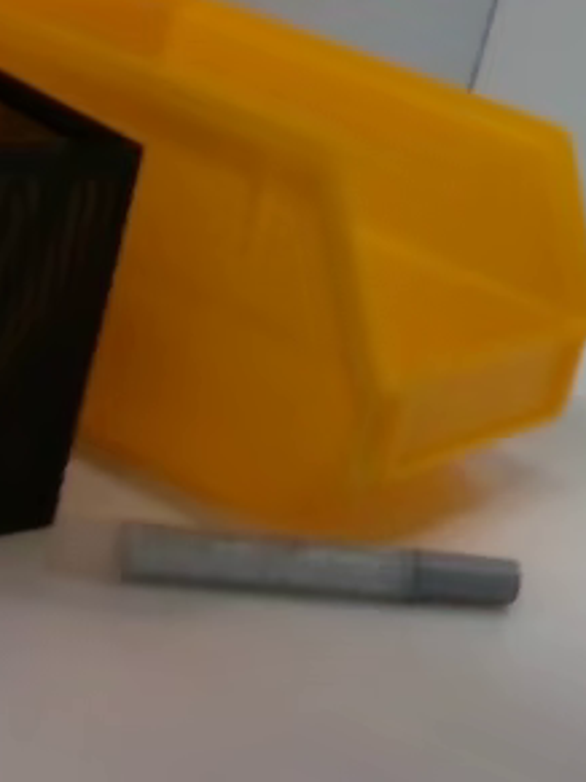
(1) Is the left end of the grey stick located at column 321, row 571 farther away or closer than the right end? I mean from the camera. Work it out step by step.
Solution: Ends: left column 115, row 553; right column 520, row 588
Axis, right to left (right, down, forward): [-0.97, -0.14, -0.21]
Result: closer
